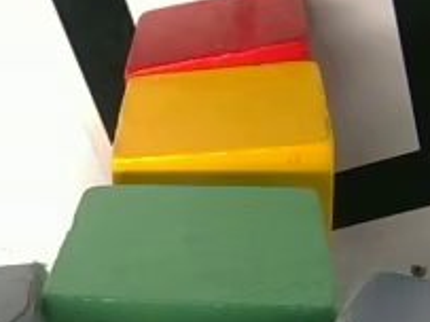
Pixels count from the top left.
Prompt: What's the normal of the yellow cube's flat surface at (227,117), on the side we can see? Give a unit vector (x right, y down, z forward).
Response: x=-0.10, y=-0.87, z=-0.48

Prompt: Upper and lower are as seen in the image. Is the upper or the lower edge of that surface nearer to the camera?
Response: Lower.

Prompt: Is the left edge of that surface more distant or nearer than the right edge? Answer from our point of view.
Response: More distant.

